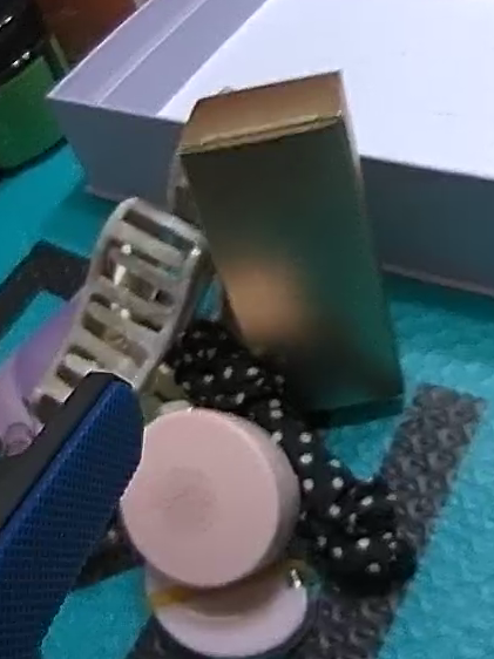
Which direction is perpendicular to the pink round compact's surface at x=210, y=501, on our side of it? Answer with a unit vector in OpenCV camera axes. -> [-0.40, -0.15, -0.90]
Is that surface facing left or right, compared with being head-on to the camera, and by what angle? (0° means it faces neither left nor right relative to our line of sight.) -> left by 27 degrees
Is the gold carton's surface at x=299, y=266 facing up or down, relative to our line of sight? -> down
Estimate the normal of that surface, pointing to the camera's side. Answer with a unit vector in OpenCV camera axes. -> [-0.08, 0.64, -0.76]
